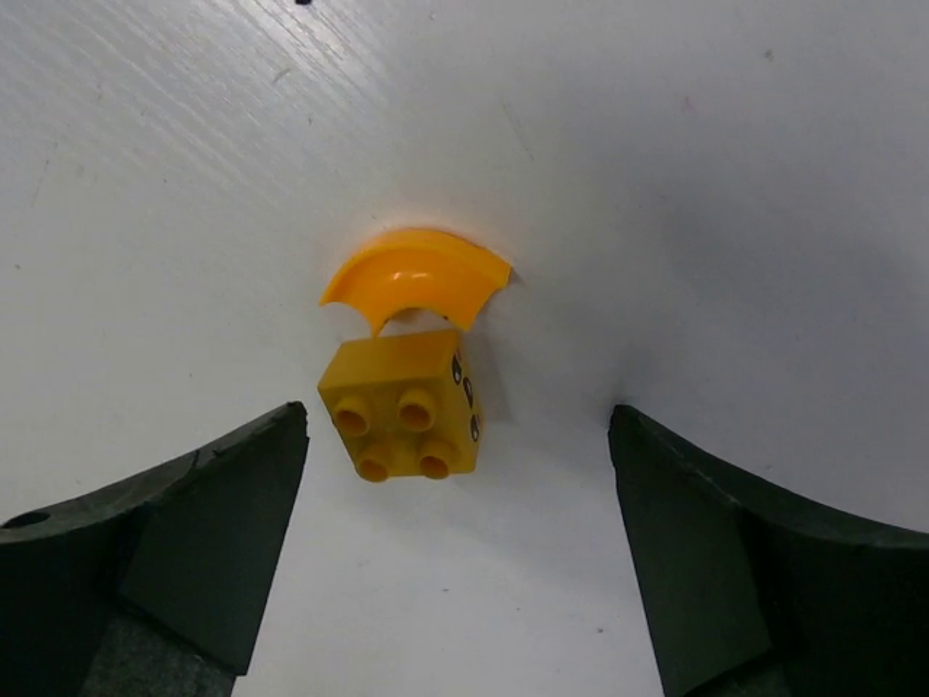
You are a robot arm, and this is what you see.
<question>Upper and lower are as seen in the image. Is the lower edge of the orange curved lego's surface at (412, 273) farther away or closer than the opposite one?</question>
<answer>farther away</answer>
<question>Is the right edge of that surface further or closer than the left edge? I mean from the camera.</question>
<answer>closer</answer>
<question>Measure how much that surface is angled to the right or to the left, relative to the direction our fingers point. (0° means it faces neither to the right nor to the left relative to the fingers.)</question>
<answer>5° left</answer>
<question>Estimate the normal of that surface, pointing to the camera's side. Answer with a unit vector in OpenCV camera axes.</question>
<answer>x=-0.12, y=0.57, z=-0.82</answer>
